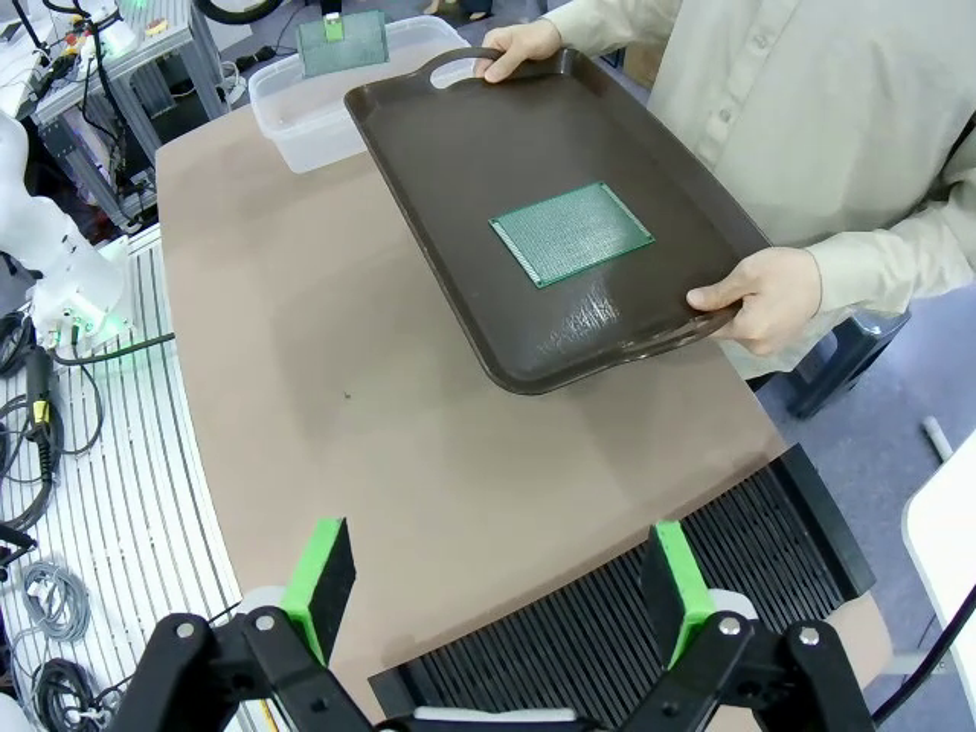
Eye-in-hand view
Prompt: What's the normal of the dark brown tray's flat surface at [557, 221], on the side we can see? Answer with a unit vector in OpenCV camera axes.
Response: (0.04, -0.48, -0.88)

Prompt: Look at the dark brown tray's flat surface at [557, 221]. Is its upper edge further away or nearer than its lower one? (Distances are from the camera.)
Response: further away

